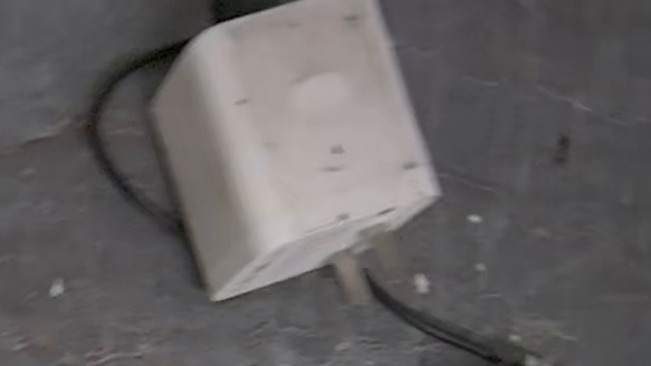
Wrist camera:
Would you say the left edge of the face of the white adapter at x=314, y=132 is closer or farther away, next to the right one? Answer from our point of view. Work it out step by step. Normal (right, down, forward): (0.53, -0.46, -0.71)
Result: closer
